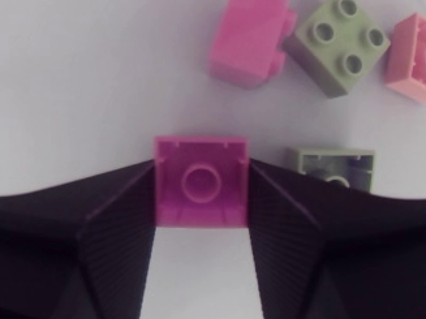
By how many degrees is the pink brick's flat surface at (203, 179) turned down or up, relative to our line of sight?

13 degrees down.

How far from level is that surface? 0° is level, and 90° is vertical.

2 degrees.

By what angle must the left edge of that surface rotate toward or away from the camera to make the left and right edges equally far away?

Turn it 2 degrees toward the camera.

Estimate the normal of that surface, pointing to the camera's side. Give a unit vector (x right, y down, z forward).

[0.00, 0.15, -0.99]

